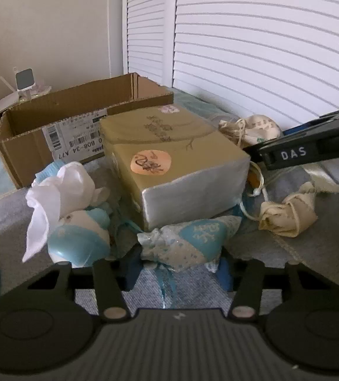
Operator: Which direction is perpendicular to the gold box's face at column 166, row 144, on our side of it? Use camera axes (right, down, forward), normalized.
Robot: [0.01, -0.72, -0.70]
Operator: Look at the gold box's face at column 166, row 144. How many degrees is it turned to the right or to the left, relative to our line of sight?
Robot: Right by 1°.
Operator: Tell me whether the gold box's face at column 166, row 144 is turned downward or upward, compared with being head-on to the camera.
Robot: Up.
